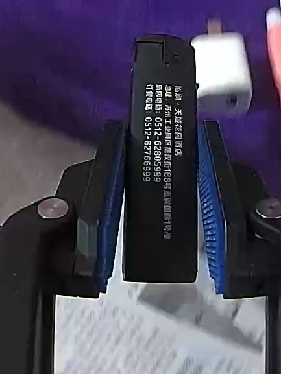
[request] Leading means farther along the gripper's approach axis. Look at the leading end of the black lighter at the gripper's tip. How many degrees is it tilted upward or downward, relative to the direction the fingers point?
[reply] 43 degrees up
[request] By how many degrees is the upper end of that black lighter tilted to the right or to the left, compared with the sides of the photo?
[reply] 1 degree right
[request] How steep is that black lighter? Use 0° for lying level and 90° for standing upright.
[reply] 4 degrees
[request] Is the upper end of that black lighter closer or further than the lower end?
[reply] further
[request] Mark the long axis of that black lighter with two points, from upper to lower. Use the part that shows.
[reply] x=165, y=35 and x=160, y=283
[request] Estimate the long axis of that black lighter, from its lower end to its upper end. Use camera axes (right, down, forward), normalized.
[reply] [0.04, -0.98, 0.17]
